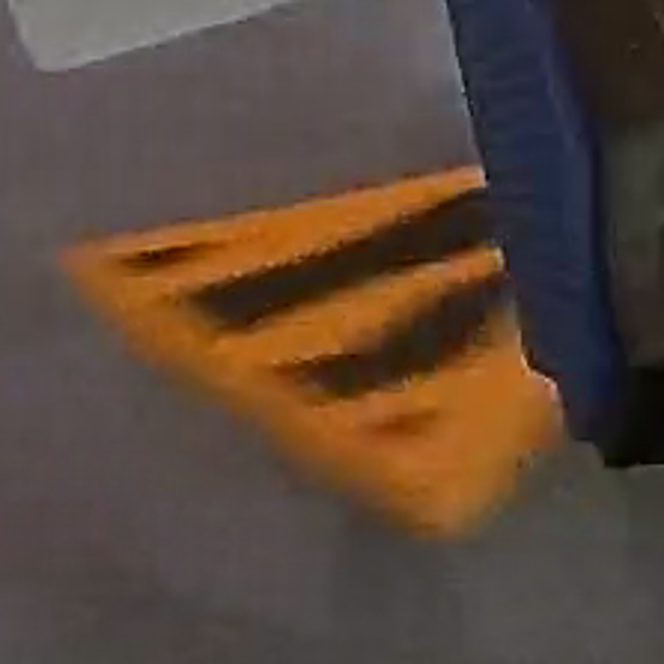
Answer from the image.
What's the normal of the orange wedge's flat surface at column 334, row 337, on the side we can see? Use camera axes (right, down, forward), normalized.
(-0.18, -0.31, -0.93)
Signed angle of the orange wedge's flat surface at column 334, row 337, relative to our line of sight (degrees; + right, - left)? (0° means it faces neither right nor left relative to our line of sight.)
-11
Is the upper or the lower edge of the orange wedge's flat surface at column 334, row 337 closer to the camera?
Lower
